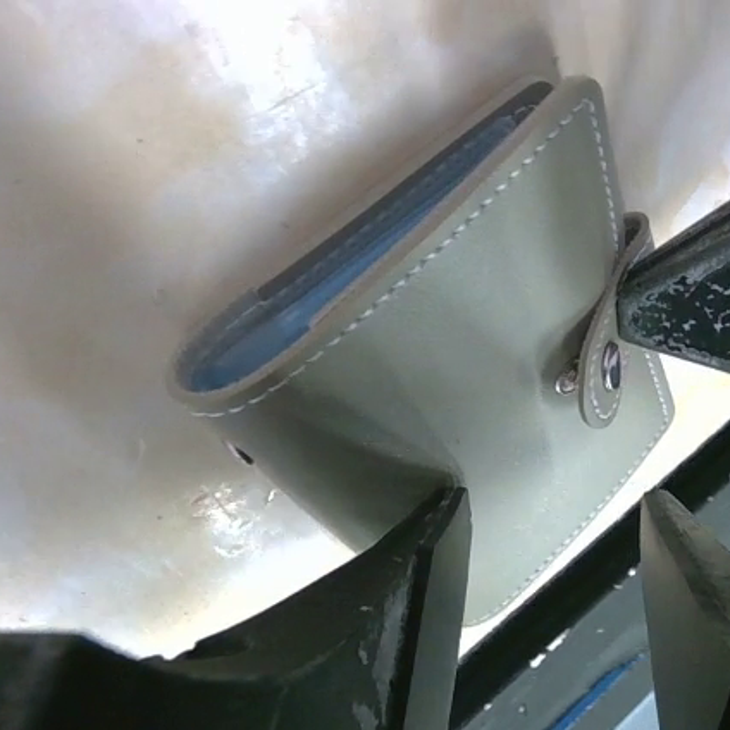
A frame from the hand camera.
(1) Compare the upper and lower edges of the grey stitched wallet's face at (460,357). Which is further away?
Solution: Lower
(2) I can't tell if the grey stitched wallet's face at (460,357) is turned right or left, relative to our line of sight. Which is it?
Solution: Right
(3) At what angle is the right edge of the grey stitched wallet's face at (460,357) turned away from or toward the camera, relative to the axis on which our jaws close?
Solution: 42 degrees away
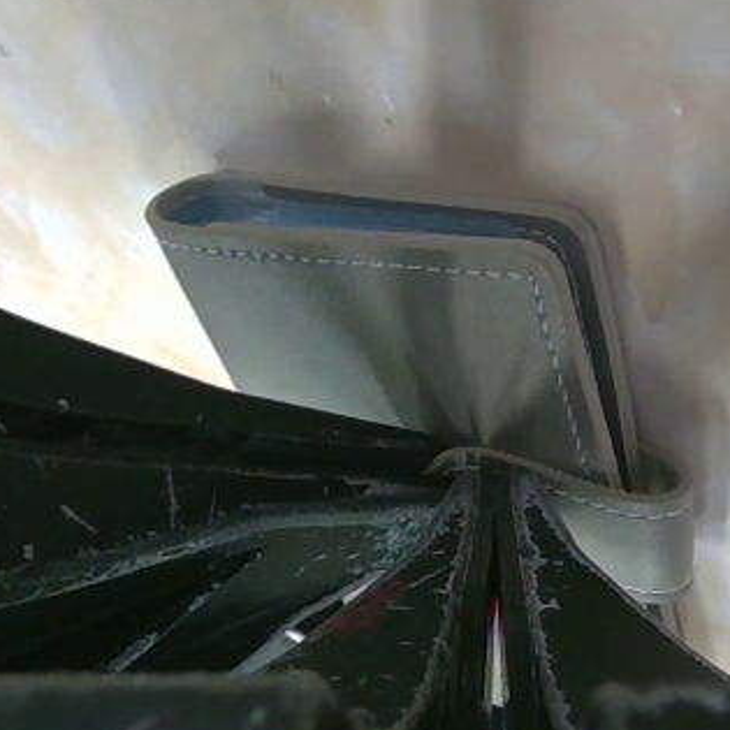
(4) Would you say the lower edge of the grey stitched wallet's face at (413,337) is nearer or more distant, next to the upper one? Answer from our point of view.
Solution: More distant
